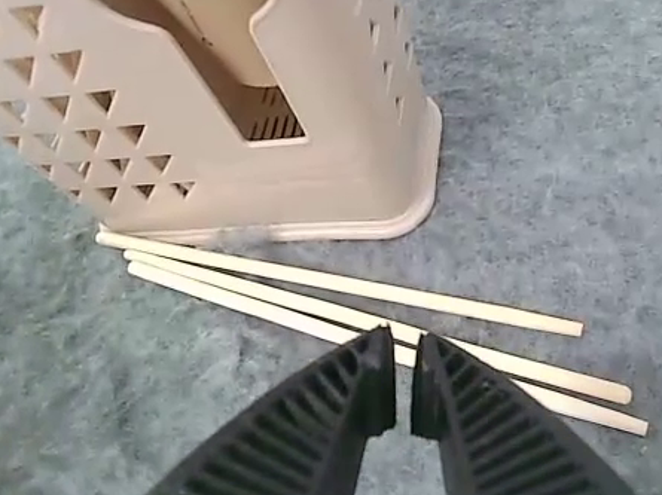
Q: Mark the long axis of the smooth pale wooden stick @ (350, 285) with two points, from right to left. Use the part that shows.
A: (582, 330) and (96, 237)
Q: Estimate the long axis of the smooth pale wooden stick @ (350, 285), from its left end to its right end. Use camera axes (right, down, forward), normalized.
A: [0.89, 0.16, -0.44]
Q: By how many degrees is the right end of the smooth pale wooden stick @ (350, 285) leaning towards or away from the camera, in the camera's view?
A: towards the camera by 27°
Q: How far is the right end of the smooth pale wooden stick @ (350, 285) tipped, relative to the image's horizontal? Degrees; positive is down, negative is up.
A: 11
